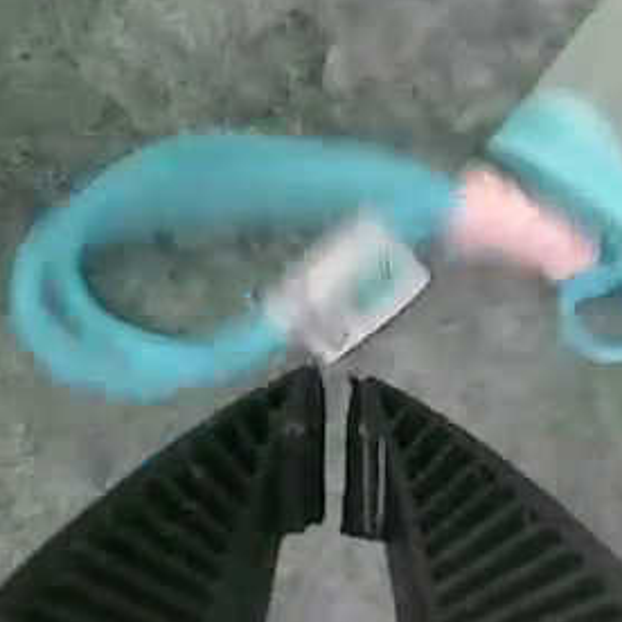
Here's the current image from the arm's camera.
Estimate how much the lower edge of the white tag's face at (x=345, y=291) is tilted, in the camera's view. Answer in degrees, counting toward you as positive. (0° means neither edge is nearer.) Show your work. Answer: Normal (right, down, forward): (0.01, 0.09, -1.00)
Result: -4
